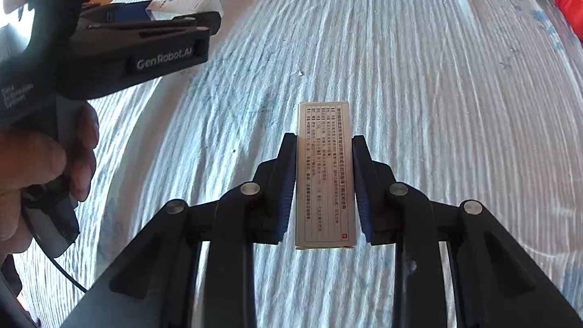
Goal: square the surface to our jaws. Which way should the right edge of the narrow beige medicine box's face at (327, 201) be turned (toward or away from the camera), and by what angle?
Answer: Turn it 1° away from the camera.
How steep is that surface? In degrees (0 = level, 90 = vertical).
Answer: 6°.
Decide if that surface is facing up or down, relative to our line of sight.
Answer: Up.
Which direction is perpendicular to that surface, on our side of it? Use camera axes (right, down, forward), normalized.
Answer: x=-0.11, y=-0.36, z=-0.92
